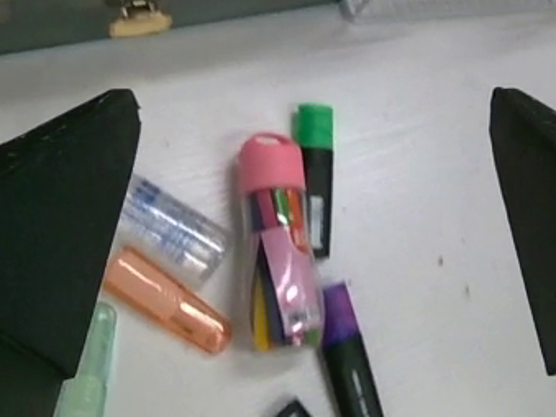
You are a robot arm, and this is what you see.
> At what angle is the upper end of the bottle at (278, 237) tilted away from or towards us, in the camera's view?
Away by 13°.
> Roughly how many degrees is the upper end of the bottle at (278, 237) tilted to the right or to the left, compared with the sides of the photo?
Left by 5°.
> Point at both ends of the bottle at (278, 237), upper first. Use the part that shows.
(269, 132) and (288, 351)
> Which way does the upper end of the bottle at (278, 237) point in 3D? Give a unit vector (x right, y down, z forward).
x=-0.10, y=-0.96, z=0.26
